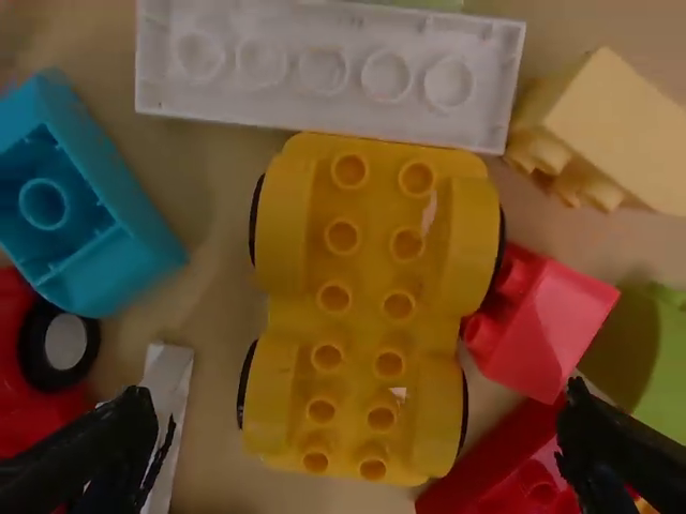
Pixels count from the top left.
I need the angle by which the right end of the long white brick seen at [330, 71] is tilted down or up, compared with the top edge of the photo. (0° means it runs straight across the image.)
5 degrees down

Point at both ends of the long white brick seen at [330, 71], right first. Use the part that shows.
[517, 89] and [129, 54]

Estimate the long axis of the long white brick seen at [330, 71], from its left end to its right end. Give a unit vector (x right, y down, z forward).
x=1.00, y=0.08, z=0.00

